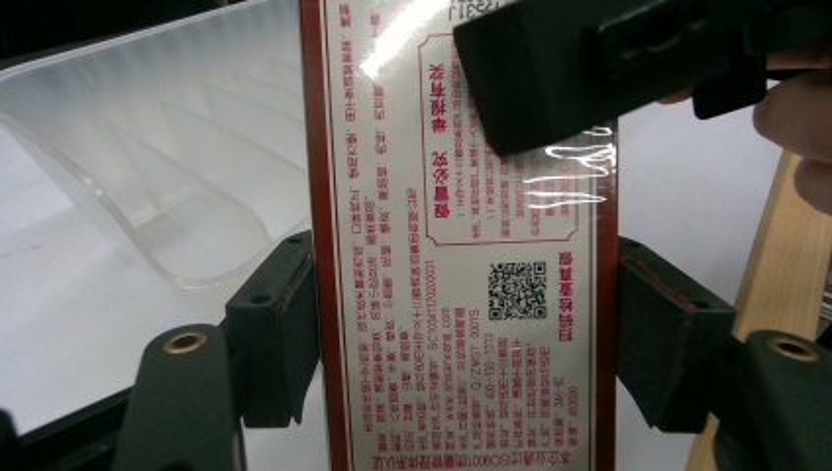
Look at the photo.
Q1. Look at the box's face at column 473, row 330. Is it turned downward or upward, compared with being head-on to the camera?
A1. Downward.

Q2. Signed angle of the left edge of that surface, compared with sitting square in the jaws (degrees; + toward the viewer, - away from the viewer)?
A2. -1

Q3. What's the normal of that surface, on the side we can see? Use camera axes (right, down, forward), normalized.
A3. (-0.02, 0.13, -0.99)

